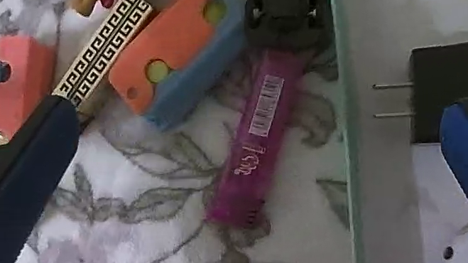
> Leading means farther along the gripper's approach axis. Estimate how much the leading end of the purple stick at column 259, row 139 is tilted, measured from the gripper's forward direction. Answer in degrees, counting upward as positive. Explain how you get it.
Ends: upper column 286, row 51; lower column 230, row 226
Axis, lower to upper (right, down, forward): [0.31, -0.95, 0.01]
Fingers: [0.04, -0.59, 0.81]
Result: 52
